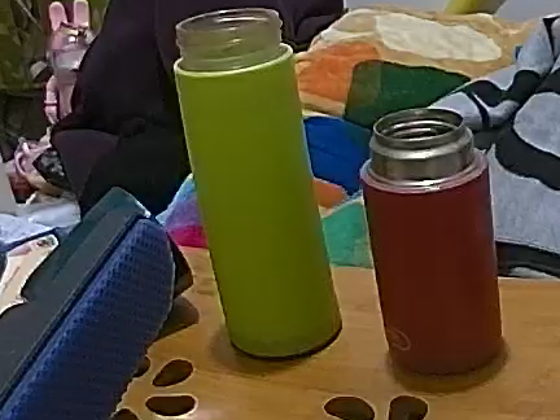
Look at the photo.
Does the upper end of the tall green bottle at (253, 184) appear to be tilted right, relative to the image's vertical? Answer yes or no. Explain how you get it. Ends: upper (225, 10); lower (290, 356)
Result: No
